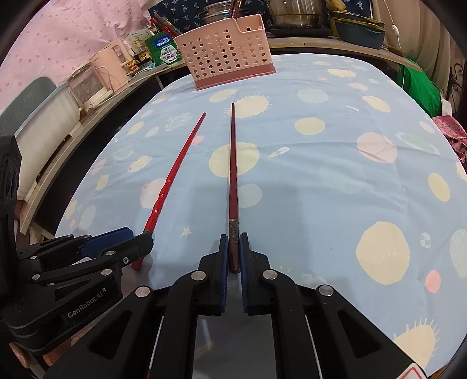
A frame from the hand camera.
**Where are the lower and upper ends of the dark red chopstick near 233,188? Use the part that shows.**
233,273 and 233,103

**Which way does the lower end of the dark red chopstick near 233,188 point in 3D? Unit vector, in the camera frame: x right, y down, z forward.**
x=0.00, y=0.77, z=-0.64

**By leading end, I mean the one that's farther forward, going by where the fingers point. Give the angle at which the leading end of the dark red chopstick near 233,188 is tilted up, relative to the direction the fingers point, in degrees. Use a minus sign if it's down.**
38

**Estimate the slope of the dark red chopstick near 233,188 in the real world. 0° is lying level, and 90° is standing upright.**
2°

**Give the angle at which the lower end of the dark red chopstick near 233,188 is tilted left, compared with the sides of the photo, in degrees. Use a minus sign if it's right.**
0

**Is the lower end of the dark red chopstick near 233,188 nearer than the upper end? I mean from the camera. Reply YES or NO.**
YES

